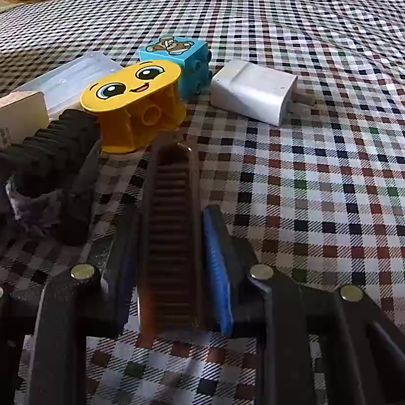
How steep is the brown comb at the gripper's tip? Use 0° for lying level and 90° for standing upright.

3 degrees

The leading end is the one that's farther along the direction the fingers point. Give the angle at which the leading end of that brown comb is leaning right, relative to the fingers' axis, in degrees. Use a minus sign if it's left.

1

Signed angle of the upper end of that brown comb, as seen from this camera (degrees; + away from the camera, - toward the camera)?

30

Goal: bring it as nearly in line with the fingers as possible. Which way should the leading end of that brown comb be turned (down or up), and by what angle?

turn it down by 30 degrees

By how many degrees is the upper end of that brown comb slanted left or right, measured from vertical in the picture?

0 degrees

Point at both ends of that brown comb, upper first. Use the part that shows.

(173, 132) and (172, 337)

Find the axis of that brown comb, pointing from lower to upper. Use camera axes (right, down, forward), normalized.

(-0.06, -0.84, 0.54)

